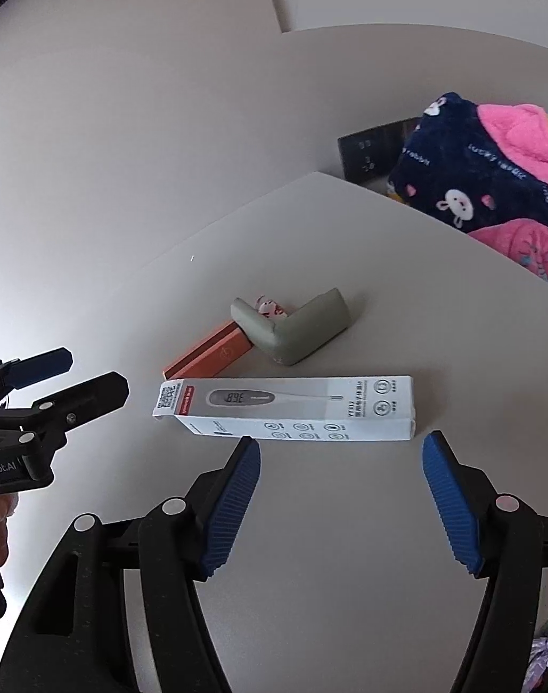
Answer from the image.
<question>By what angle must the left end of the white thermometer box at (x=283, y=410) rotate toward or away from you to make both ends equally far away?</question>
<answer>Turn it toward me by 25 degrees</answer>
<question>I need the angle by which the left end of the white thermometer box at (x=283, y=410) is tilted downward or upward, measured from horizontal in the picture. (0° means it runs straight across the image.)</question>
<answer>Up by 1 degree</answer>
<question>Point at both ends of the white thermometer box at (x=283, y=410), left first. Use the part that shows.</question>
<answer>(x=153, y=406) and (x=415, y=409)</answer>
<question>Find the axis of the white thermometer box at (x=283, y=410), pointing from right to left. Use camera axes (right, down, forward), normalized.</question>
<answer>x=-0.92, y=0.05, z=0.38</answer>
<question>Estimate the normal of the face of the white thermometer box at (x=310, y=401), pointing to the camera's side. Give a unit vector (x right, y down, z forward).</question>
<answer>x=-0.33, y=-0.60, z=-0.73</answer>
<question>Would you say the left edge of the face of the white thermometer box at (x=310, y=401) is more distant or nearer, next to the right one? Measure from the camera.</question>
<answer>More distant</answer>
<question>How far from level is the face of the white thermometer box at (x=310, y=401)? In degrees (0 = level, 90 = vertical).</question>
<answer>0 degrees</answer>
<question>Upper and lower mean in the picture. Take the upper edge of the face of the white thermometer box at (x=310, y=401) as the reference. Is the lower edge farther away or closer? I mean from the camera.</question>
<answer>Closer</answer>
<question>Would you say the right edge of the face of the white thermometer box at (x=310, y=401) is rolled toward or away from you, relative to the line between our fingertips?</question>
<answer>Toward</answer>
